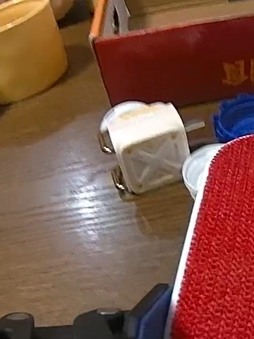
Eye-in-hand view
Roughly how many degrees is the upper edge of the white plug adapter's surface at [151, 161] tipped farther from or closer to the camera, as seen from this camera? Closer to the camera by 35°.
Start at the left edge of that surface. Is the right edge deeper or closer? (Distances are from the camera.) Deeper.
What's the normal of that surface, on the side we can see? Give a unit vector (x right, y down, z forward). (0.17, 0.57, -0.80)
